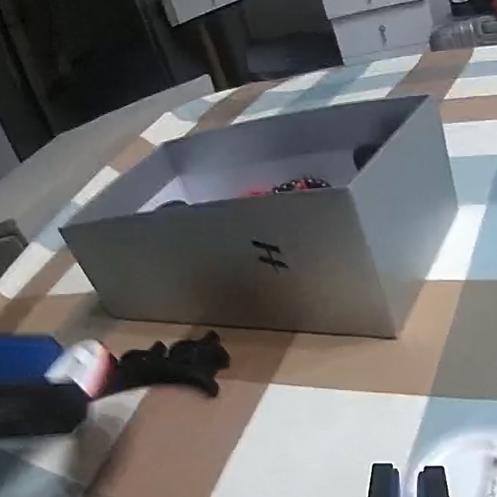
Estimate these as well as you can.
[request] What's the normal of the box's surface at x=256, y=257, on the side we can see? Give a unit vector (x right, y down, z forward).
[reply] x=-0.51, y=0.58, z=-0.64
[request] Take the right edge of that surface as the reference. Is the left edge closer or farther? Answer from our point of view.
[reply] farther
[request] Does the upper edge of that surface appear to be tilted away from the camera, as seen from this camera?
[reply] no
